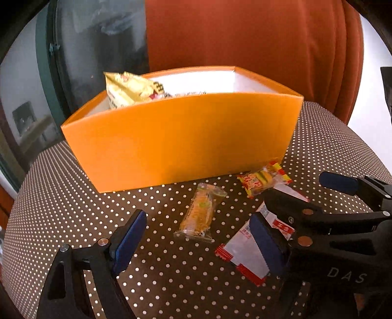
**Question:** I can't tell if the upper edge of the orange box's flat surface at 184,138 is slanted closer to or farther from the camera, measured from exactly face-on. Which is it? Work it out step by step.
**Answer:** Normal (right, down, forward): x=0.15, y=0.67, z=-0.73
Result: closer

